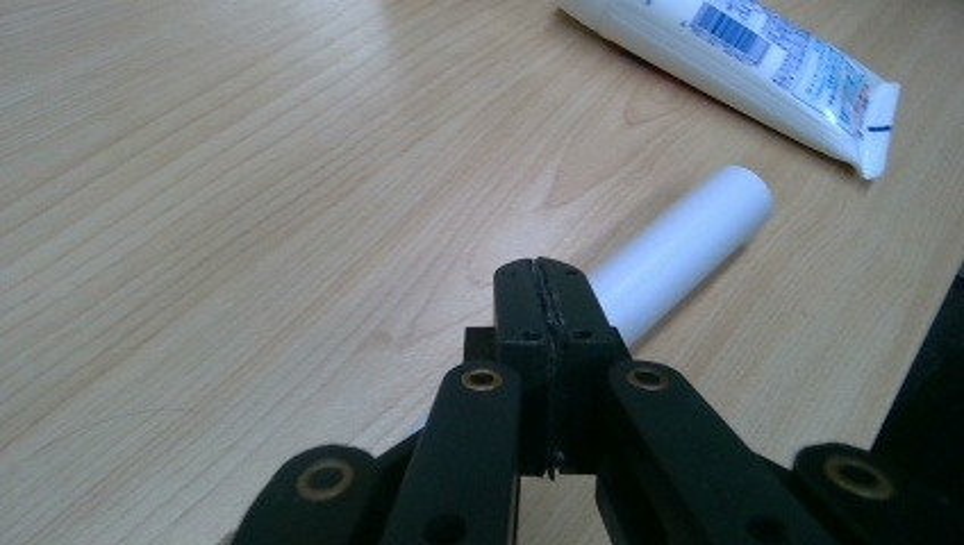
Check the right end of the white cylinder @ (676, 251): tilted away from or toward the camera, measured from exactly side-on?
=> away
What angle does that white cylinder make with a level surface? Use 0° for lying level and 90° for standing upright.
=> 1 degree
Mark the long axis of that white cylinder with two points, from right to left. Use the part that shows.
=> (758, 177) and (603, 318)
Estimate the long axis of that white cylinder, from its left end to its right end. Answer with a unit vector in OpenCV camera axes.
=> x=0.75, y=-0.57, z=0.34
